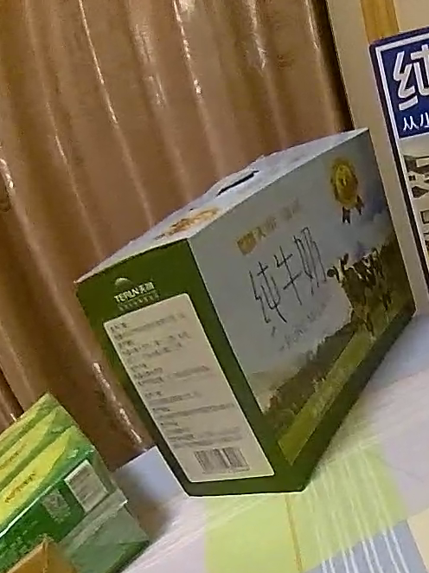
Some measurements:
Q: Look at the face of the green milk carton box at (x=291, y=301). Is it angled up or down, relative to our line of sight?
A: Up
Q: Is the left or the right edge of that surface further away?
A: Right
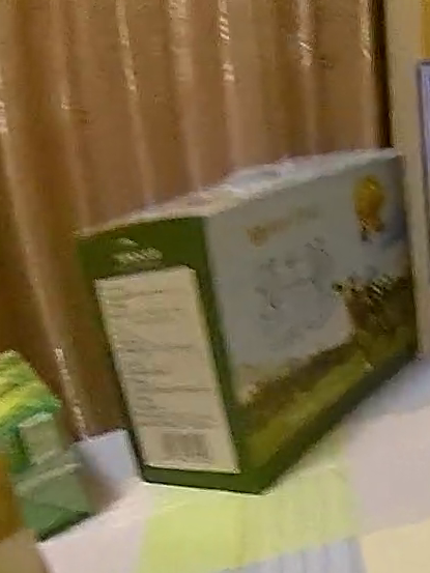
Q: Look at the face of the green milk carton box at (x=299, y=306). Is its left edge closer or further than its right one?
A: Closer
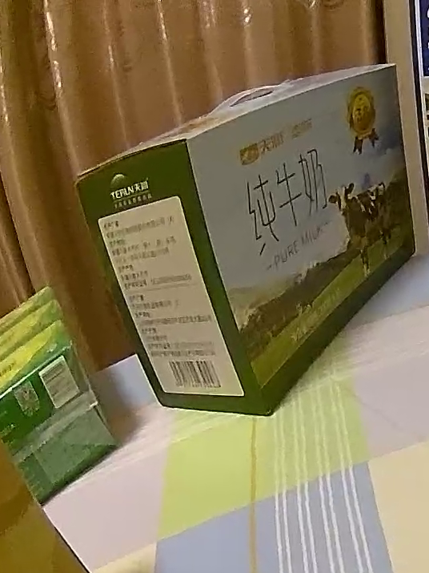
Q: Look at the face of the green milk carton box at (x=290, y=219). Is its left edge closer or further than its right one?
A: Closer
